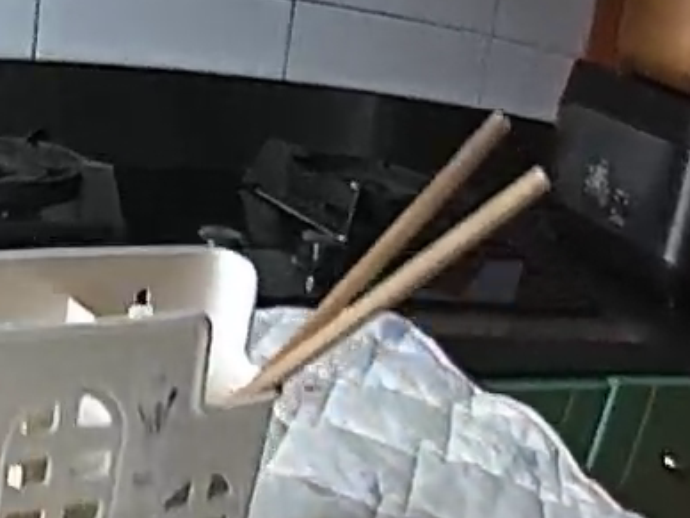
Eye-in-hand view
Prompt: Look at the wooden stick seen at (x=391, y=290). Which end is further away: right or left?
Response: Left.

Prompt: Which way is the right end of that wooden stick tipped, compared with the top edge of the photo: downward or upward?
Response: Up.

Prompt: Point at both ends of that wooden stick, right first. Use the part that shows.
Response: (x=551, y=175) and (x=228, y=405)

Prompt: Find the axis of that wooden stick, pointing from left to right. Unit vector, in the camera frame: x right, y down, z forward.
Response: x=0.79, y=-0.58, z=-0.17

